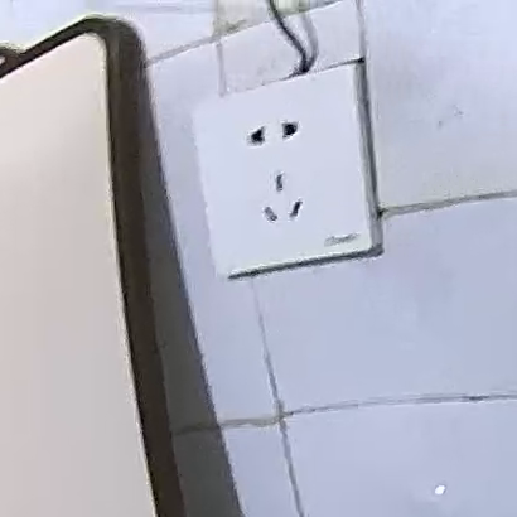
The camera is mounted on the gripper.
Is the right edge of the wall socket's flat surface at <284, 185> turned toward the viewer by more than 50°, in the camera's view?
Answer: No
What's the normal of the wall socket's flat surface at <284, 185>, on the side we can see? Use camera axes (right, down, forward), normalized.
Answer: x=-0.55, y=0.18, z=-0.81
